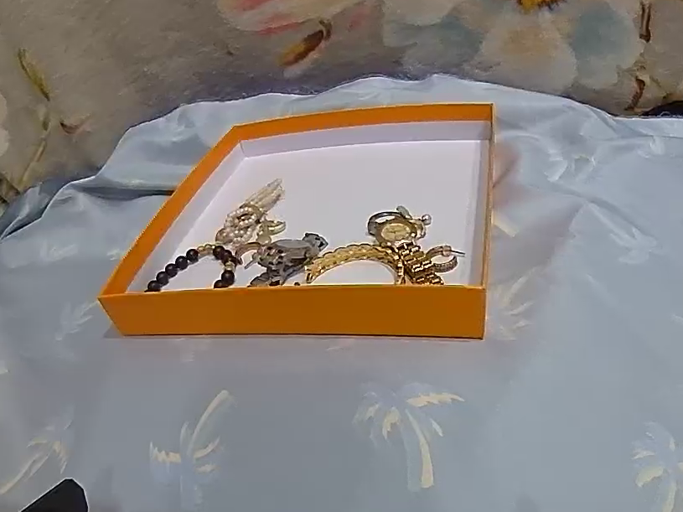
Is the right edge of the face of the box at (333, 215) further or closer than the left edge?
closer
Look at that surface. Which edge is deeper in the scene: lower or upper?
upper
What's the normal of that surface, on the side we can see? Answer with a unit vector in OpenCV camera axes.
(-0.19, -0.78, -0.59)
